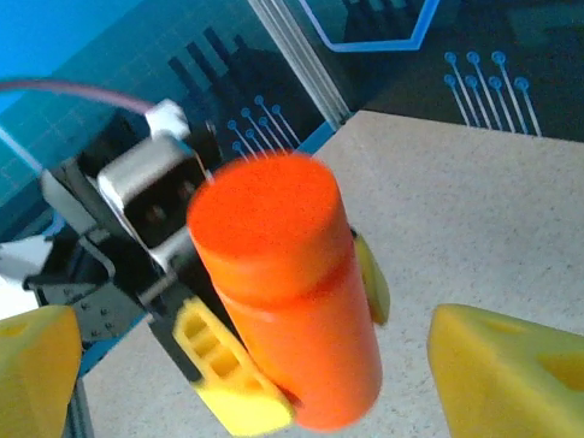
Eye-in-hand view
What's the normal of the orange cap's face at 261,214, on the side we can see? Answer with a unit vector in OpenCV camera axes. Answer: (-0.19, -0.66, -0.73)
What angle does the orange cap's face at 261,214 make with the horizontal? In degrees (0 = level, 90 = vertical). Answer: 21°
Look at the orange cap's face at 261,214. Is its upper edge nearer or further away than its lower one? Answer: further away
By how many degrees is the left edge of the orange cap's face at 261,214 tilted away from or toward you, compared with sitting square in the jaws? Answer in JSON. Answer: {"direction": "away", "degrees": 14}
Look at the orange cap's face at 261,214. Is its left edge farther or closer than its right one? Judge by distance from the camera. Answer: farther
